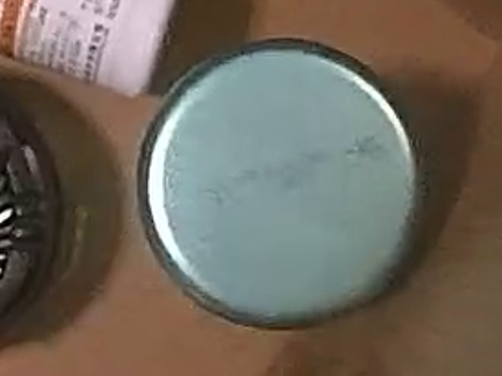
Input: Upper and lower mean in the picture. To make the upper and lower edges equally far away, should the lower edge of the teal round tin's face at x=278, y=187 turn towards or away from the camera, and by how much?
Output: Turn it towards the camera by 1 degree
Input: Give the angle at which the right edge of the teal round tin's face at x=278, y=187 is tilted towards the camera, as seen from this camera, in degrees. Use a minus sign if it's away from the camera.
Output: -6
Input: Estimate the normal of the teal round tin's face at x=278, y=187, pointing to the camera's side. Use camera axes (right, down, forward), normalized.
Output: [0.07, 0.01, -1.00]
